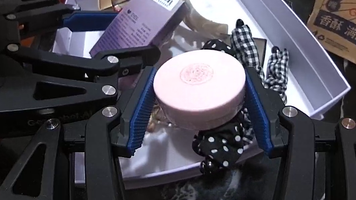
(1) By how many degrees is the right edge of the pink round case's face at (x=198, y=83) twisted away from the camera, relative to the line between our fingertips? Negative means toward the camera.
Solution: -5
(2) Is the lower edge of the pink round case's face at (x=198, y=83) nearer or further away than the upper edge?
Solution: Nearer.
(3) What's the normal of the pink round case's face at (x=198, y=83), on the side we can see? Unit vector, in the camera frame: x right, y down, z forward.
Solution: (-0.15, -0.52, -0.84)
